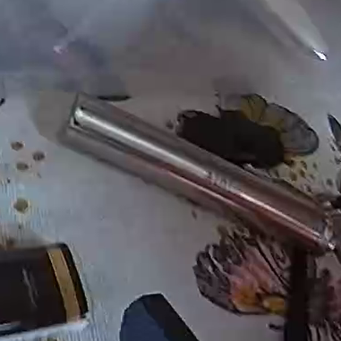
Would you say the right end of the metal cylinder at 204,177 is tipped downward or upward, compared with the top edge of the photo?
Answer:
down
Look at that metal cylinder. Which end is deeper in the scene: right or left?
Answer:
right
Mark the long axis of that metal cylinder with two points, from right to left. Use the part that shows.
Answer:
337,240 and 67,118
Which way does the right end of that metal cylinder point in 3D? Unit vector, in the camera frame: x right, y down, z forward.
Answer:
x=0.87, y=0.37, z=0.31
